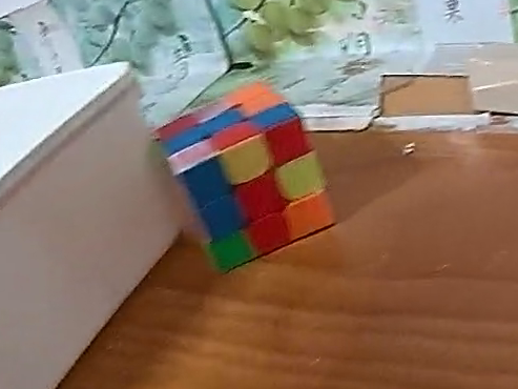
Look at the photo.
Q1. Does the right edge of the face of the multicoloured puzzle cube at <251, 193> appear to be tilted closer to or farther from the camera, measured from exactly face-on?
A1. Farther from the camera

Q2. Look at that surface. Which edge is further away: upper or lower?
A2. The lower edge

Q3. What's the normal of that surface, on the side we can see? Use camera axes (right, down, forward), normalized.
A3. (0.28, 0.43, -0.86)

